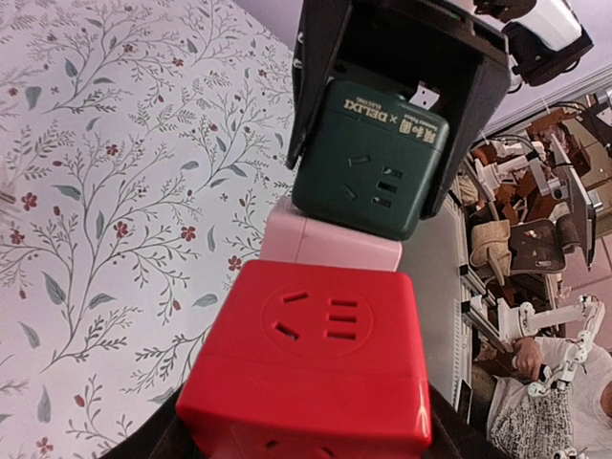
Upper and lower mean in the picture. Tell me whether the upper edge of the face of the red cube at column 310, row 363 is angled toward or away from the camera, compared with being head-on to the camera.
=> away from the camera
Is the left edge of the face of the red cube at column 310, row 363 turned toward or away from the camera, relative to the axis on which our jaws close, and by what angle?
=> 0 degrees
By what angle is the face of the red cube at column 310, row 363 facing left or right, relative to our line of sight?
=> 2 degrees right
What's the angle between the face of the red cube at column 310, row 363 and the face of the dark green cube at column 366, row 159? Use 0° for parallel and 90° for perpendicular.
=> 77 degrees
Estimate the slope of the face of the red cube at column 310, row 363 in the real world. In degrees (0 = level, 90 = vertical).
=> 51 degrees
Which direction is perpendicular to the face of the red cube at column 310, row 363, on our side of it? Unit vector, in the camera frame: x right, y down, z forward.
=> [0.01, -0.86, -0.51]
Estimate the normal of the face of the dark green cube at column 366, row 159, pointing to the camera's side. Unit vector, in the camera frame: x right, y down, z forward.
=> [-0.02, 0.30, -0.95]
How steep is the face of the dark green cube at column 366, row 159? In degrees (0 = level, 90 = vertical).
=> 57 degrees
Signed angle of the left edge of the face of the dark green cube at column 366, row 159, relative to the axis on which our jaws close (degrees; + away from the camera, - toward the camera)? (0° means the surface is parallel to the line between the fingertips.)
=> 1
